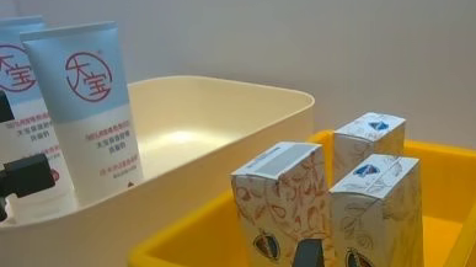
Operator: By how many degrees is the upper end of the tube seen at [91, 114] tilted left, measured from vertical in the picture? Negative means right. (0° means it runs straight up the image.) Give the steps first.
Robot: Ends: upper [68, 25]; lower [113, 198]
Result: 15
